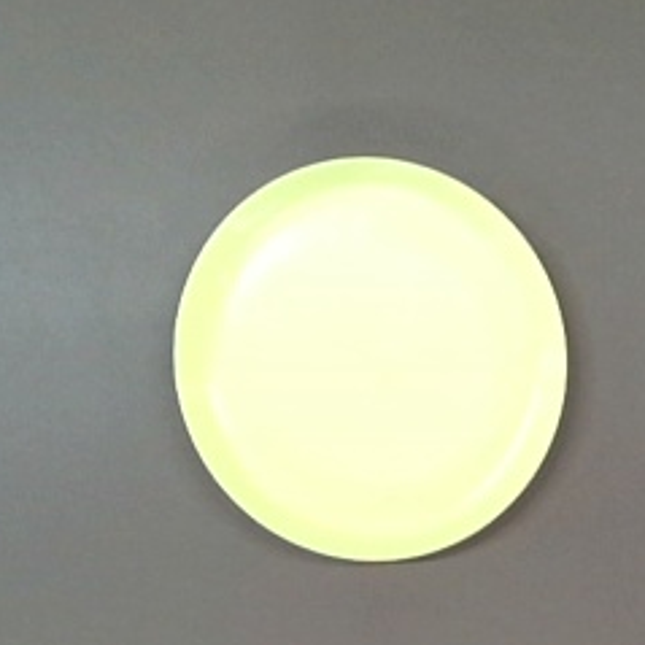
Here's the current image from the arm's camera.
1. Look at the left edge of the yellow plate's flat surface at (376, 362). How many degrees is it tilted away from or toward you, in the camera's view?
away by 7°
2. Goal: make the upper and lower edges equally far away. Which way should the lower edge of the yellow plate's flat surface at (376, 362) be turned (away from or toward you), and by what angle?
turn it away from me by 2°
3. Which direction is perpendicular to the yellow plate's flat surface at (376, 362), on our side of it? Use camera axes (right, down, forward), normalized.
x=-0.17, y=-0.06, z=-0.98
